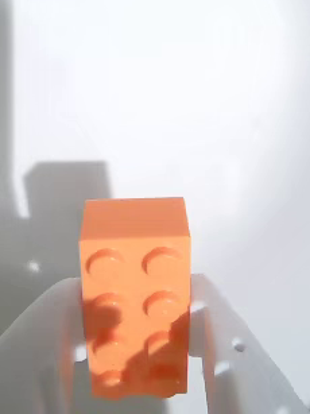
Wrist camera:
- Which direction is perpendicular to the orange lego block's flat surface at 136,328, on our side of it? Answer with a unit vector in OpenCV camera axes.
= x=0.03, y=0.41, z=-0.91
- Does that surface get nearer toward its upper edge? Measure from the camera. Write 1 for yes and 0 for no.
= 1
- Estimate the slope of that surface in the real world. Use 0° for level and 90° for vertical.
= 12°
